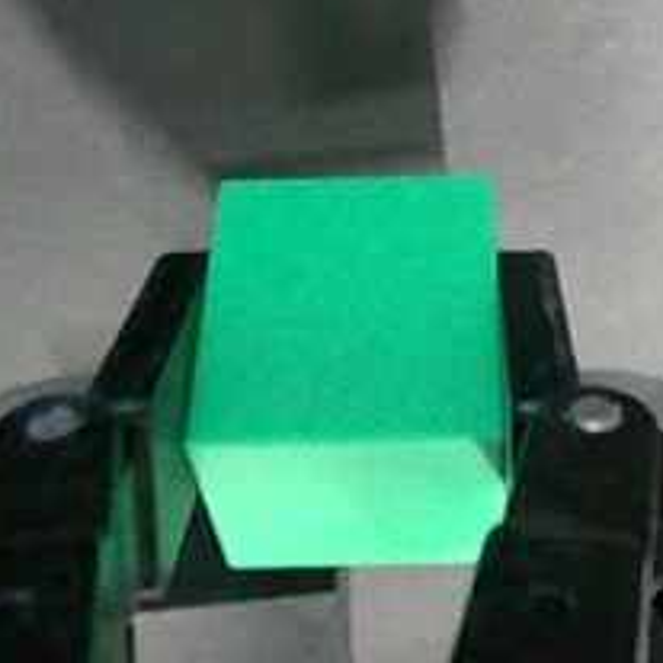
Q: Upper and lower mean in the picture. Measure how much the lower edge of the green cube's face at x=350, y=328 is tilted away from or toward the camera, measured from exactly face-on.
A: Toward by 27 deg
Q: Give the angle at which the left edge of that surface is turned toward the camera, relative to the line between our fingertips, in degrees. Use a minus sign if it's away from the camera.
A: 1
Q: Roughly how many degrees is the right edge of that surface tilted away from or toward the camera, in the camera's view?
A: Toward by 4 deg
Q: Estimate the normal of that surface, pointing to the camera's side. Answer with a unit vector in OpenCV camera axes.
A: (-0.07, -0.45, -0.89)
